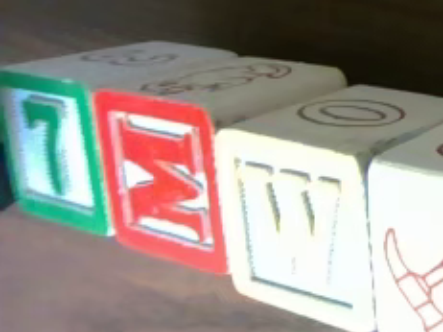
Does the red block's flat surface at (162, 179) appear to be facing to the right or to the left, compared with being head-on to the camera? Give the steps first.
Normal (right, down, forward): [-0.77, 0.30, -0.57]
Result: To the left.
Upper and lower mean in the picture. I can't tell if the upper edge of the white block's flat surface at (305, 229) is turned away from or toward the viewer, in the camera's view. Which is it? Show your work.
Normal (right, down, forward): [-0.76, 0.32, -0.57]
Result: Toward the viewer.
